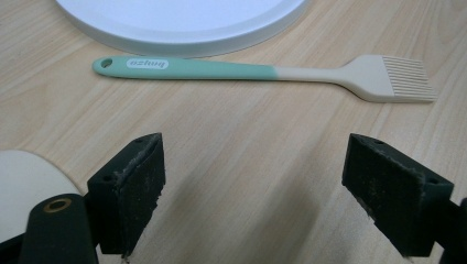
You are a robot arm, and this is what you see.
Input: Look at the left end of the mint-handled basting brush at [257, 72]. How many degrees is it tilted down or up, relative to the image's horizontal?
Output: 3° up
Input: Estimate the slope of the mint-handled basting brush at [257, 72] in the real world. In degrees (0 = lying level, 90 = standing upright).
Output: 0°
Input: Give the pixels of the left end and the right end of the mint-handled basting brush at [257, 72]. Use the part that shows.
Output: [93, 65] and [440, 81]
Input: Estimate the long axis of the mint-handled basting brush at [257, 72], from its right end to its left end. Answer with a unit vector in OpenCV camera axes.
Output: (-1.00, -0.04, -0.02)
